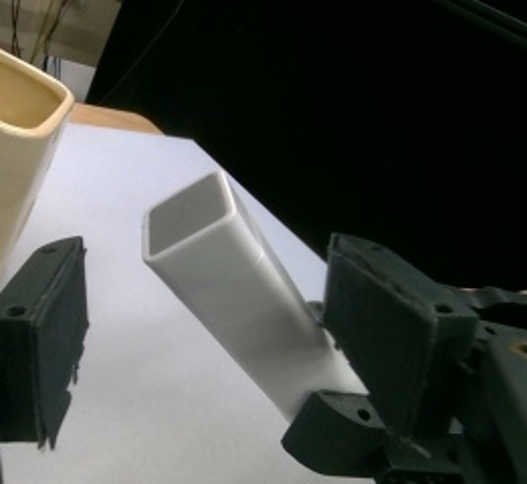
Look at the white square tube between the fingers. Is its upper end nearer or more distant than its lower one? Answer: nearer
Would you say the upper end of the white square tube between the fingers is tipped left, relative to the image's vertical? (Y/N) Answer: Y
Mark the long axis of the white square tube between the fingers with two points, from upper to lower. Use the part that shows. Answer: (166, 197) and (330, 412)
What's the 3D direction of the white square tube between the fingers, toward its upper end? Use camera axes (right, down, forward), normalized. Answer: (-0.45, -0.69, -0.57)
